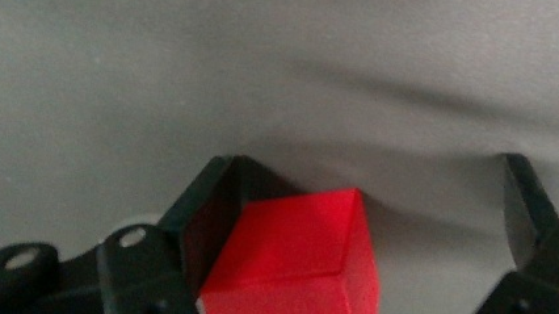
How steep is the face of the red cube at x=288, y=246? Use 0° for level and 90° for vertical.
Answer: 90 degrees
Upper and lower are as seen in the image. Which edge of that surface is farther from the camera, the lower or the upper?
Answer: upper
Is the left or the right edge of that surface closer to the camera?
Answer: right
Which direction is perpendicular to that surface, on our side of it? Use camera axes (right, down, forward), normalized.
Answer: (-0.21, -0.88, -0.43)
